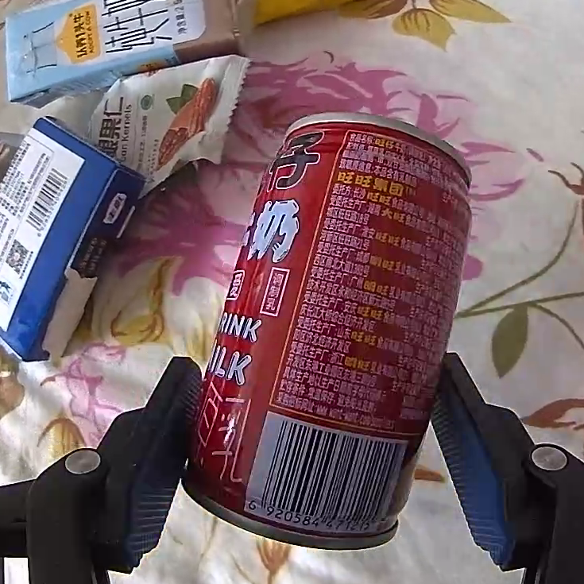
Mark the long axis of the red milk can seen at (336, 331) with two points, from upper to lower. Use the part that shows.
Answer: (384, 117) and (282, 542)
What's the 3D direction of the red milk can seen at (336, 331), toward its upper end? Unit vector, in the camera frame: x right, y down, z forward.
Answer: (0.25, -0.96, 0.13)
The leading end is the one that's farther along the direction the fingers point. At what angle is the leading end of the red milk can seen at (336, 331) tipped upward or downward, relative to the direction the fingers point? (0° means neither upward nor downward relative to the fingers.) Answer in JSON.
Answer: {"direction": "up", "degrees": 61}
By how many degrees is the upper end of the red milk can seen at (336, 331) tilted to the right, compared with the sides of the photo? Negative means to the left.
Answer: 13
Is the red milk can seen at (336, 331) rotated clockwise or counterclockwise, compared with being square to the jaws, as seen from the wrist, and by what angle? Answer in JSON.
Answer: {"direction": "CW", "degrees": 15}
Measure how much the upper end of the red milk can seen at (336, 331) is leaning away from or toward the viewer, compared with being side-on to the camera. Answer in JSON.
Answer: {"direction": "away", "degrees": 5}
